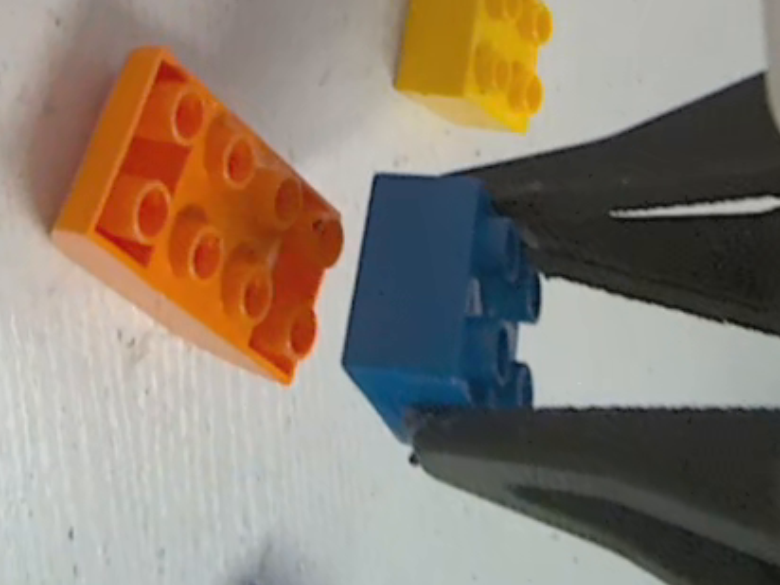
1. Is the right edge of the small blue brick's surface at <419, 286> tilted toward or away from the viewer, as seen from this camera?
toward the viewer
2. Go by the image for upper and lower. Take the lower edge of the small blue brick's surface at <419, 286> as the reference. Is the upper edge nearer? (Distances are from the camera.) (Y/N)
N
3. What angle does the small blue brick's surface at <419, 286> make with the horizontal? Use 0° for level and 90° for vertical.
82 deg
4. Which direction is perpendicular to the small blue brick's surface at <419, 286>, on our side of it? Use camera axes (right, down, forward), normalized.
x=-0.36, y=-0.22, z=-0.90
